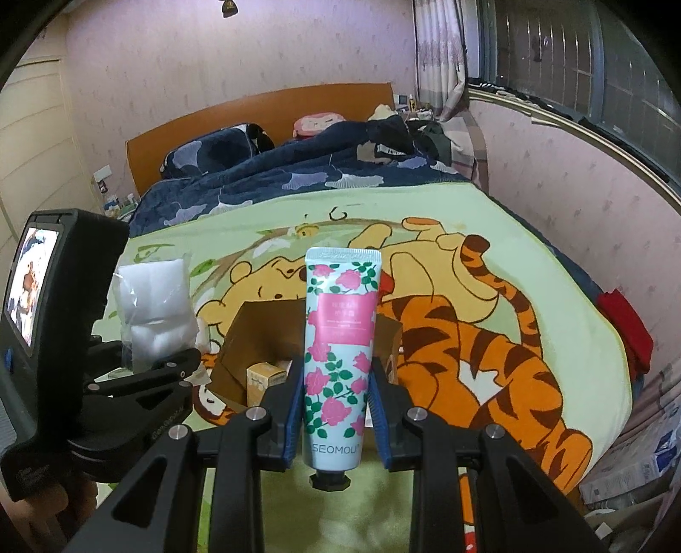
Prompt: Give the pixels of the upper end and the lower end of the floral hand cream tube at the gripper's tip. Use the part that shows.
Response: 345,248 and 330,490

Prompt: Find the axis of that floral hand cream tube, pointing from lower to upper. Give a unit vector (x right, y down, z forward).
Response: [0.06, -0.95, 0.30]

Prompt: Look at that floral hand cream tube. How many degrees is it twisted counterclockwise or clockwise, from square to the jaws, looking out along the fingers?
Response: 4° clockwise.

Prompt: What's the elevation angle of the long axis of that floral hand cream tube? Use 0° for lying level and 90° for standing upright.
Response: 29°.

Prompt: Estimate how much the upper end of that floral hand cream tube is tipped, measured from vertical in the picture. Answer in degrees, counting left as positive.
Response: -4

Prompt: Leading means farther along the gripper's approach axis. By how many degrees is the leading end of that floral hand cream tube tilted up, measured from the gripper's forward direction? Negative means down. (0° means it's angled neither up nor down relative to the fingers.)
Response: 62

